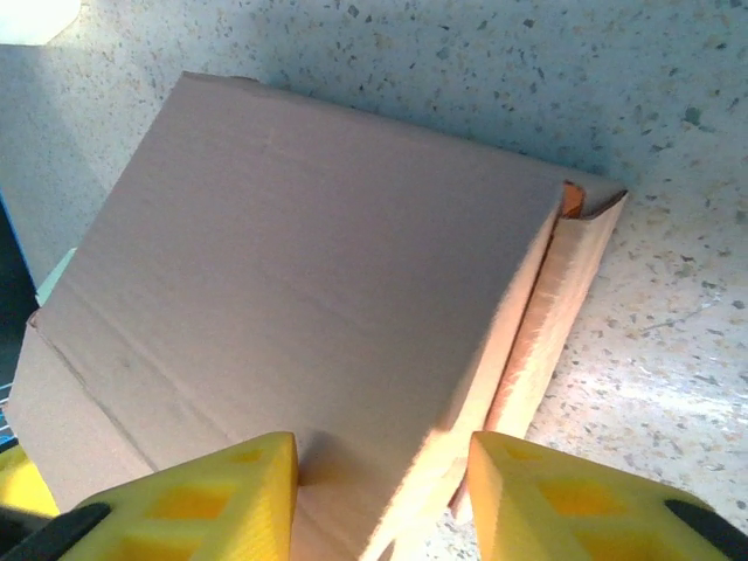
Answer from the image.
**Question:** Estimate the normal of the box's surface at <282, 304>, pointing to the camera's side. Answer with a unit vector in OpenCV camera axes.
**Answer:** x=-0.45, y=-0.27, z=-0.85

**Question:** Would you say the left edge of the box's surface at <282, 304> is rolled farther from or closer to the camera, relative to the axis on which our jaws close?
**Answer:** Farther.

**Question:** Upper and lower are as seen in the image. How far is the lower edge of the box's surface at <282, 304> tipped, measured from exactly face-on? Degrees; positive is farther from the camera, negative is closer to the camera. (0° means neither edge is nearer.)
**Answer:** -17

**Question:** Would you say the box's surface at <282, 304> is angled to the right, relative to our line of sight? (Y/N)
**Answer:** N

